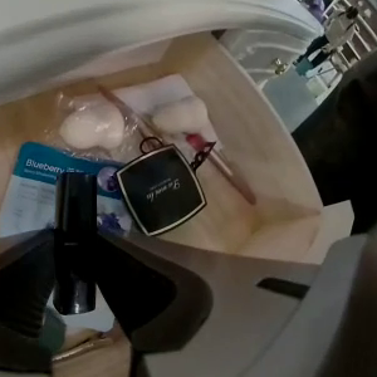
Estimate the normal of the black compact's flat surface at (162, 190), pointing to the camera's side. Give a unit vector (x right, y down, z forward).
[0.47, -0.04, -0.88]

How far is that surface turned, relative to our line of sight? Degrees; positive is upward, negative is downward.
1

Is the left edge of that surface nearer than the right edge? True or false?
true

